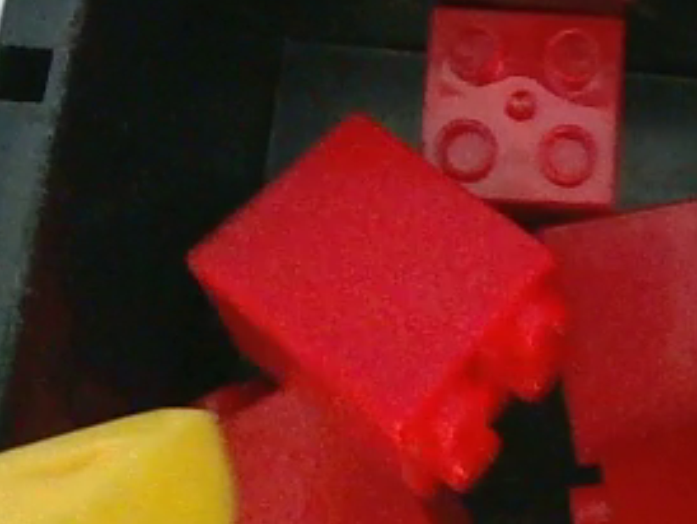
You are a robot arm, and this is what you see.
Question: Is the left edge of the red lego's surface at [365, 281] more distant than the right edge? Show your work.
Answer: Normal (right, down, forward): x=-0.30, y=-0.34, z=-0.89
Result: yes

